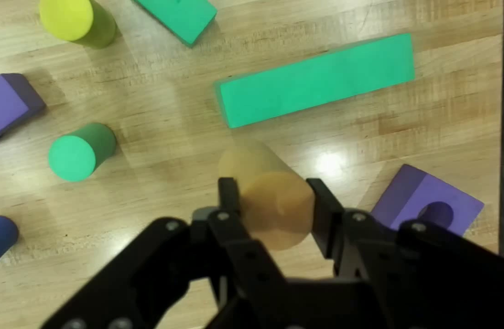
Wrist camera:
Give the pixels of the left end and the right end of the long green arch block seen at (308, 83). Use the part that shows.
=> (220, 109) and (413, 52)
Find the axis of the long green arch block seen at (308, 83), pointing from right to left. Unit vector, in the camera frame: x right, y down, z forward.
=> [-0.96, 0.28, -0.08]
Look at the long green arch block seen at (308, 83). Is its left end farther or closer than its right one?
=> closer
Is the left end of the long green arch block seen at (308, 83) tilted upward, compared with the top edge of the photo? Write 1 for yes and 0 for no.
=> 0
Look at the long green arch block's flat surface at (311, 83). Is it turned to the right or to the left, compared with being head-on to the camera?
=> to the right
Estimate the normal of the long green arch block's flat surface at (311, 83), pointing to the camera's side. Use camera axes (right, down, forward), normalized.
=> [0.16, 0.26, -0.95]
